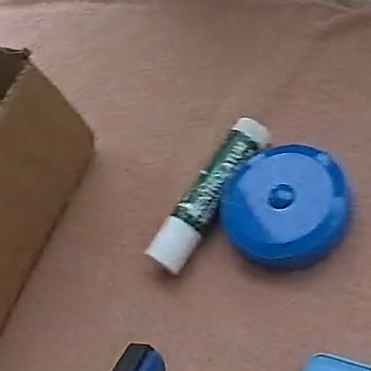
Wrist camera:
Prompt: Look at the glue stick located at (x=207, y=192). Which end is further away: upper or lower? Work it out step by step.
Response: Ends: lower (x=159, y=265); upper (x=255, y=120)
Axis, upper to lower (right, down, forward): [-0.55, 0.81, -0.22]
Result: upper

